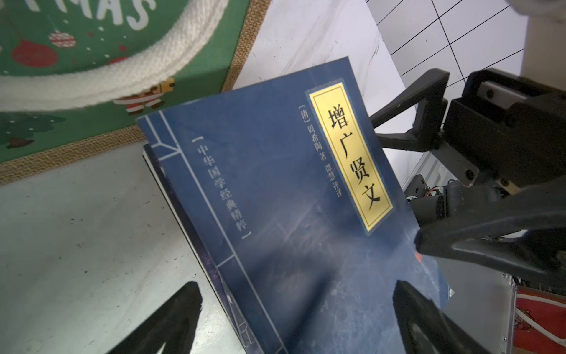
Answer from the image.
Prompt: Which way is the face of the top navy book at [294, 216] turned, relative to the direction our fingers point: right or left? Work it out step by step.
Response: Normal (right, down, forward): [0.42, -0.13, -0.90]
Fingers: [0.04, -0.45, 0.89]
Result: Right

